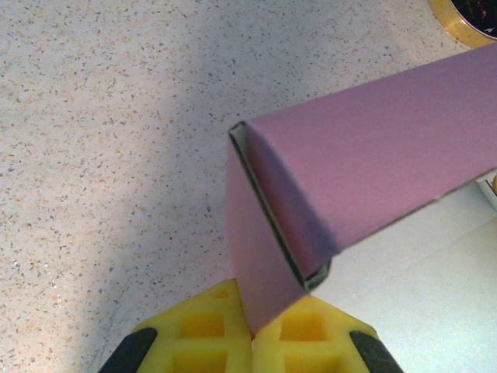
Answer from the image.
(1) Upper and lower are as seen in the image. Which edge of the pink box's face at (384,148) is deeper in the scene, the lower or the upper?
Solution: Upper
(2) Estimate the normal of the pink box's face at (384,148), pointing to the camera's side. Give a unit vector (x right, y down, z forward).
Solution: (0.02, -0.58, -0.82)
